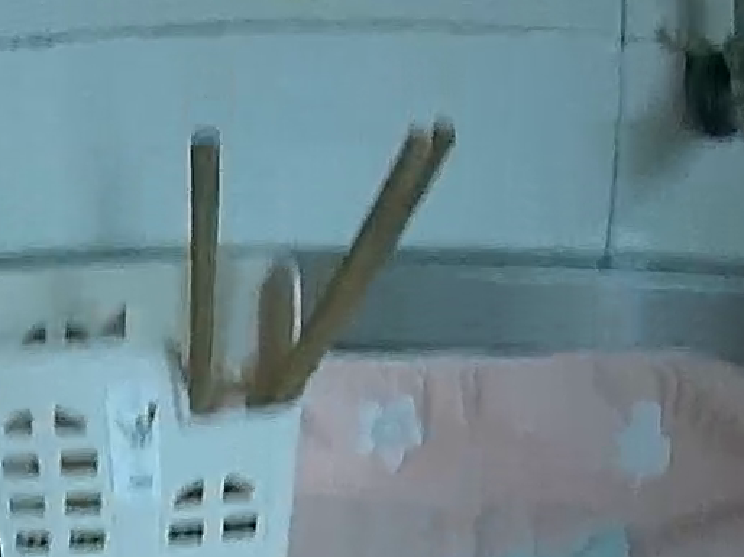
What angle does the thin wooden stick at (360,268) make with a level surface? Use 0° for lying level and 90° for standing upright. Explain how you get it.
Ends: upper (444,119); lower (268,414)
Axis, lower to upper (right, down, forward): (0.42, -0.64, -0.64)
Up: (0.06, -0.91, -0.42)
Result: 61°
